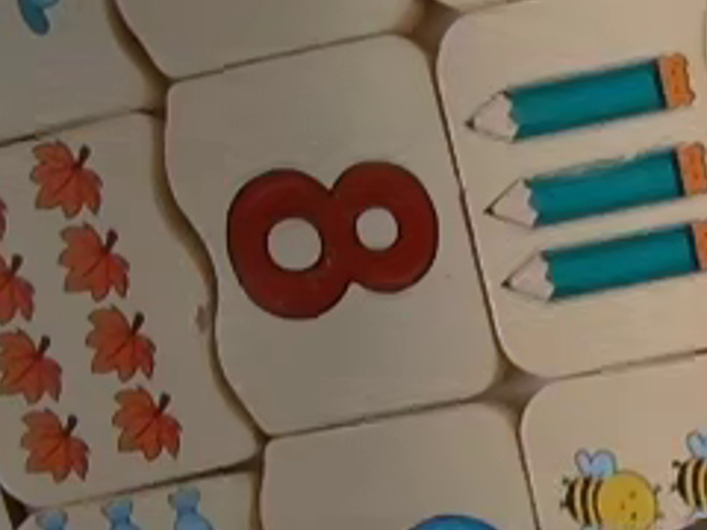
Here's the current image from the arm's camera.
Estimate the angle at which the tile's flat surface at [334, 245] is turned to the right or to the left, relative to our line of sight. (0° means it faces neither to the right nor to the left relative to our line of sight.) left by 23 degrees
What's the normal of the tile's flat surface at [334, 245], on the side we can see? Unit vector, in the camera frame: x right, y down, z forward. (-0.38, 0.04, -0.93)
